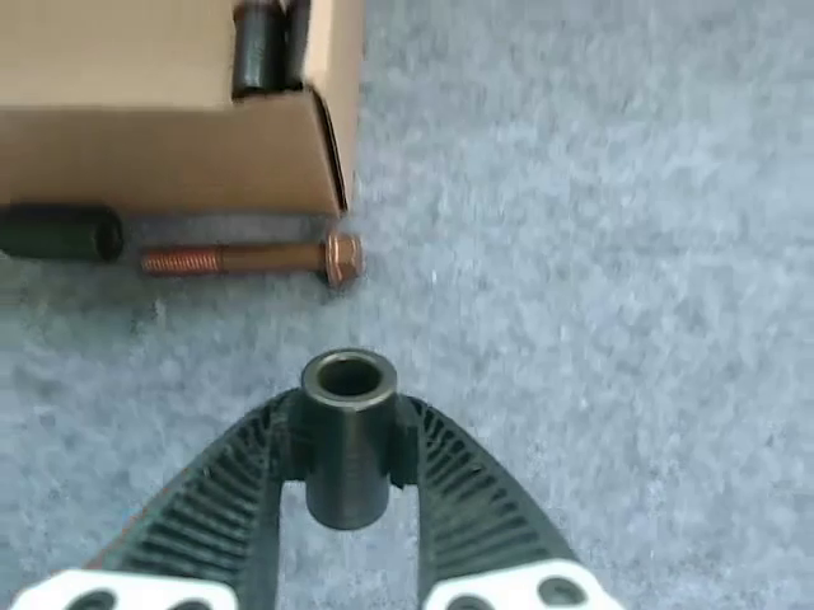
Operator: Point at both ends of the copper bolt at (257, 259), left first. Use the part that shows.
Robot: (141, 262) and (362, 256)
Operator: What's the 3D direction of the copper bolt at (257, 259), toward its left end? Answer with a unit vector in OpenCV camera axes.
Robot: (-0.99, 0.01, 0.14)
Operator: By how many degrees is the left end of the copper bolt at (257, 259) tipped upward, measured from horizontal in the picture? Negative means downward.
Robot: -1
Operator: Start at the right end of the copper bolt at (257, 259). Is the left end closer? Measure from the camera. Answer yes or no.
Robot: No.
